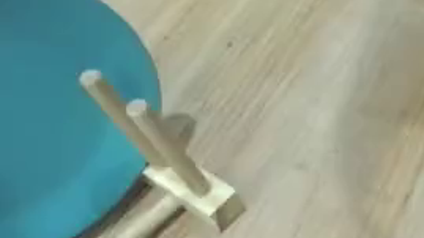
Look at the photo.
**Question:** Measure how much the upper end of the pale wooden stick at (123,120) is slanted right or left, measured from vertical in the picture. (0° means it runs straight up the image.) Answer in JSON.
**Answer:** {"direction": "left", "degrees": 39}

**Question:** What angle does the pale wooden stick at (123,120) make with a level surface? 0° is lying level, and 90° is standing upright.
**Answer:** 86°

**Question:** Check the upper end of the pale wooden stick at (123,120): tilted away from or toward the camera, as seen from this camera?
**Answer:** Toward

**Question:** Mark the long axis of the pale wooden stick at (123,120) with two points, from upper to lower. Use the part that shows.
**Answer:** (84,72) and (160,166)

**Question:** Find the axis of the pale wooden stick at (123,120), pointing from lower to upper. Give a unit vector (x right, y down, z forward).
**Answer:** [-0.37, -0.66, -0.65]

